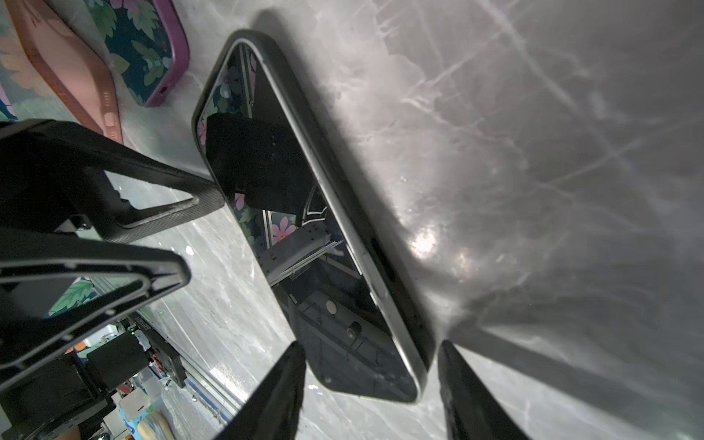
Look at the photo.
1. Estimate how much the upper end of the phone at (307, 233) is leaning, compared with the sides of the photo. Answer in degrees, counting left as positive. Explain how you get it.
Ends: upper (210, 40); lower (400, 414)
Result: 27
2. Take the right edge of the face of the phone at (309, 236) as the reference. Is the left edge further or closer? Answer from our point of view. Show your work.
Normal (right, down, forward): [-0.57, 0.31, -0.76]
Result: Further
